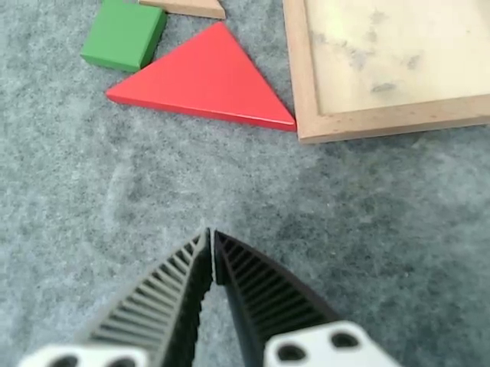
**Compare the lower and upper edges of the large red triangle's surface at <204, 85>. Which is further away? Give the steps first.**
Normal (right, down, forward): x=-0.14, y=-0.26, z=-0.95
Result: Upper

